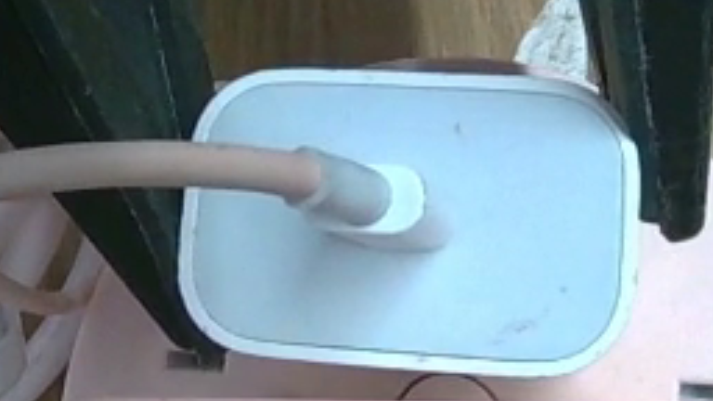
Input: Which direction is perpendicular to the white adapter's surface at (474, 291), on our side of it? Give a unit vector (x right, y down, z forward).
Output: (-0.19, -0.13, -0.97)
